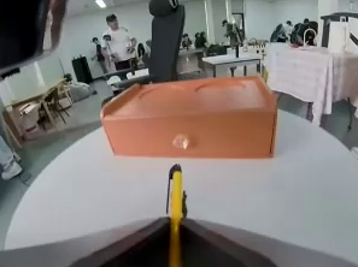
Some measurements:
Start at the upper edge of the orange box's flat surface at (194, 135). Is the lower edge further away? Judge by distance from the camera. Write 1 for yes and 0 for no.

1

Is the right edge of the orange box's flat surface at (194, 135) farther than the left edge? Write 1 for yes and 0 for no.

0

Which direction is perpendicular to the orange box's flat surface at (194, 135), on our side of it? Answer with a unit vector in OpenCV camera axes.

x=-0.24, y=0.51, z=-0.83

